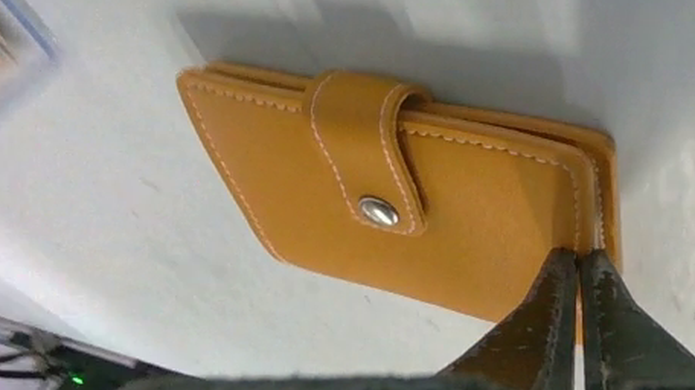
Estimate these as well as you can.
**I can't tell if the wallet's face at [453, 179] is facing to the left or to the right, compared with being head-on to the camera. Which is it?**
to the left

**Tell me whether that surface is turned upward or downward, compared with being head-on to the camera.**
downward

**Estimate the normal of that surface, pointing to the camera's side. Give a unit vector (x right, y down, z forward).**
x=-0.52, y=0.70, z=-0.48

